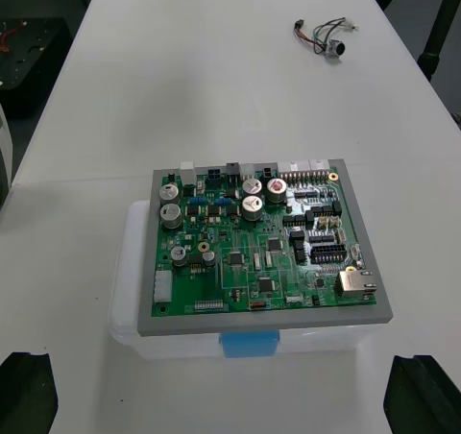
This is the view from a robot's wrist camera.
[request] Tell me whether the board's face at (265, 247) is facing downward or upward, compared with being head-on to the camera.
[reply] Up
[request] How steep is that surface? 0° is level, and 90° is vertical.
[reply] 2°
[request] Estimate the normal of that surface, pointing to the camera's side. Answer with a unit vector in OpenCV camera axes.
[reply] (-0.05, -0.55, -0.83)
